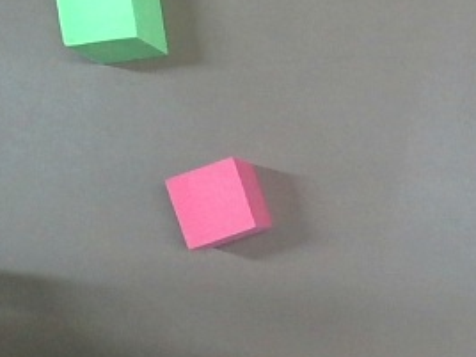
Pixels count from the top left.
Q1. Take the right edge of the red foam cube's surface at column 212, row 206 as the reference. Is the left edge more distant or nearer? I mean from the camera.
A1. more distant

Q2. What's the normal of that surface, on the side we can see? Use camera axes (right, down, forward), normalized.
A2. (-0.32, -0.08, -0.95)

